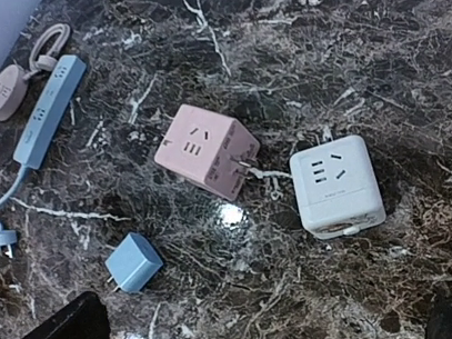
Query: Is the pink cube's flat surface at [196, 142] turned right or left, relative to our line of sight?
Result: Left.
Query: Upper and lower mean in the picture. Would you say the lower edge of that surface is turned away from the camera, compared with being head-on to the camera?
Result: No.
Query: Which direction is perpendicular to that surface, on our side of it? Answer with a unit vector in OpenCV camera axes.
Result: [-0.44, -0.32, -0.84]
